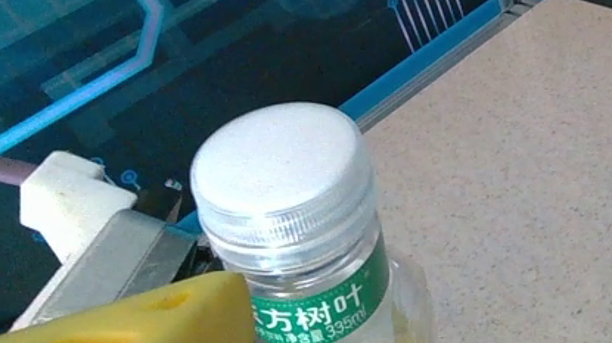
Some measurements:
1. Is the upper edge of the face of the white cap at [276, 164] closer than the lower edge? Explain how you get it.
Normal (right, down, forward): (-0.19, -0.72, -0.66)
Result: no
